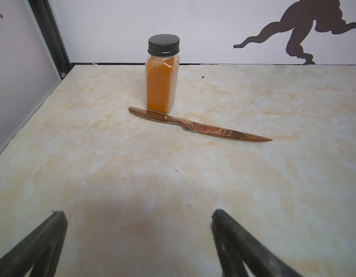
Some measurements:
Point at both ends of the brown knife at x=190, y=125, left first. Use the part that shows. x=128, y=110 and x=270, y=144
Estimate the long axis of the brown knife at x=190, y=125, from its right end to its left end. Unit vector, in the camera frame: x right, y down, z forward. x=-0.97, y=-0.25, z=0.02
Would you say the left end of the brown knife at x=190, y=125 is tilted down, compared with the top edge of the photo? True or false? false
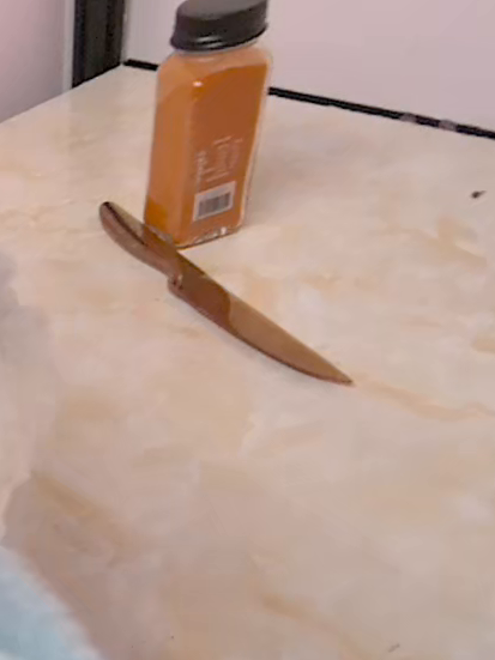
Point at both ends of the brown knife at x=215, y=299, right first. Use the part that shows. x=341, y=392 and x=97, y=211
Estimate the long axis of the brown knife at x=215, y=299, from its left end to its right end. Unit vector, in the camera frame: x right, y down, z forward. x=0.59, y=0.48, z=-0.65
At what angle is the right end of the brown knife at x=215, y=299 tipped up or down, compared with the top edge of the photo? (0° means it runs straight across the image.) 37 degrees down
